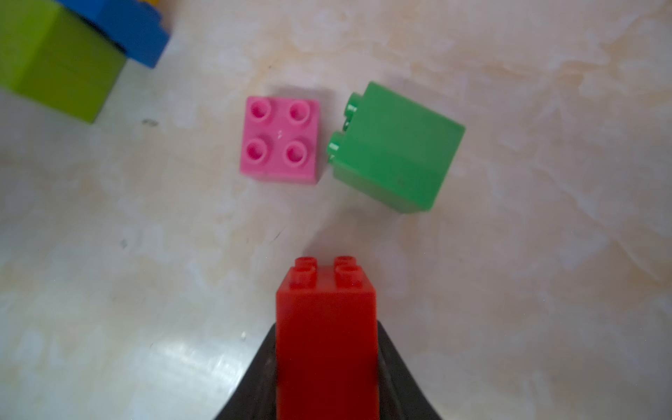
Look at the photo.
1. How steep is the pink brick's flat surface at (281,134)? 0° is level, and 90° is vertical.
0 degrees
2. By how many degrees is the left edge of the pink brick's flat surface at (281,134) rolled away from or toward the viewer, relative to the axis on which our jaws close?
1 degree away from the viewer
